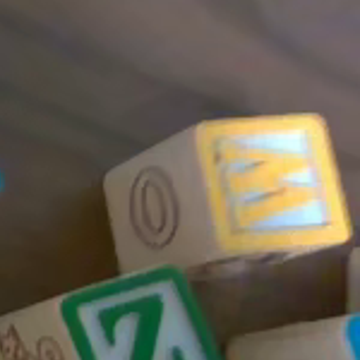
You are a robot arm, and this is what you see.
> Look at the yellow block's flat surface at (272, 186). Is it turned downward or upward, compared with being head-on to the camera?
Up
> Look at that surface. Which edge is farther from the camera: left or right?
Right
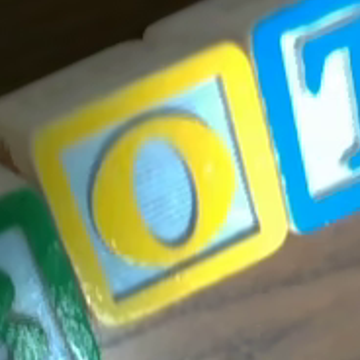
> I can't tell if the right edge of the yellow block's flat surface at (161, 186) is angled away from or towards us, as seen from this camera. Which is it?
Away
